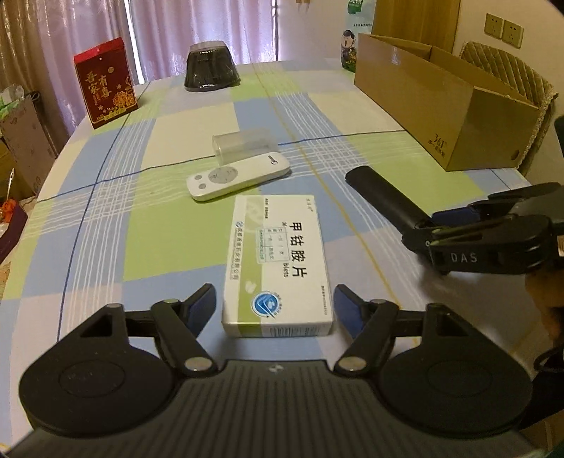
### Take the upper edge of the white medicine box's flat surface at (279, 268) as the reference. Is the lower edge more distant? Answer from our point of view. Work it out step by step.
Normal (right, down, forward): (0.03, -0.65, -0.76)
Result: No.

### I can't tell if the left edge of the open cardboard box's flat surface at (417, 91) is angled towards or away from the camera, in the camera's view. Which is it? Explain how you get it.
Normal (right, down, forward): (-0.98, 0.17, -0.09)
Result: Away from the camera.

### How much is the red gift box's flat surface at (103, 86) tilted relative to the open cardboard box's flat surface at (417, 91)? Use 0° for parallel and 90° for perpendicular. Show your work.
Normal (right, down, forward): (0.67, 0.56, -0.48)
Other normal: (-0.98, 0.17, -0.09)
Result: 59°.

